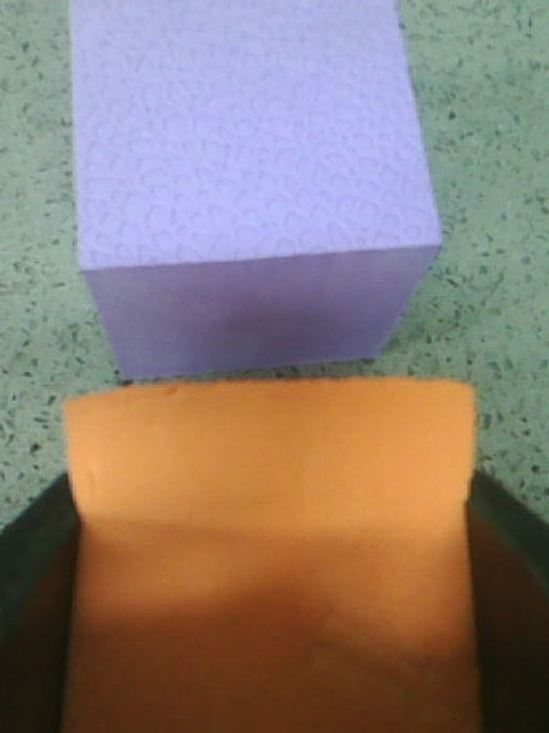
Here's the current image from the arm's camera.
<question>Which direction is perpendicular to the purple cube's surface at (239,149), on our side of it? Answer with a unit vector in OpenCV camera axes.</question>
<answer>[0.05, -0.32, -0.94]</answer>
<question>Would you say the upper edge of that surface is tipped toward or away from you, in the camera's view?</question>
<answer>away from me</answer>
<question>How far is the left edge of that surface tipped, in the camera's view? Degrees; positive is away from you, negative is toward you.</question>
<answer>-1</answer>
